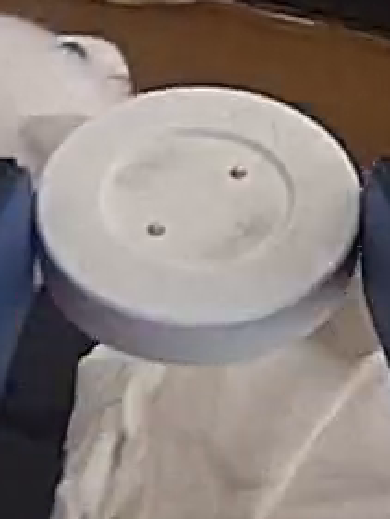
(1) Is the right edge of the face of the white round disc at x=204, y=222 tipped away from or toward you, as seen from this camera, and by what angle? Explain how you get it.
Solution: Normal (right, down, forward): x=-0.04, y=-0.57, z=-0.82
Result: Toward me by 2 degrees.
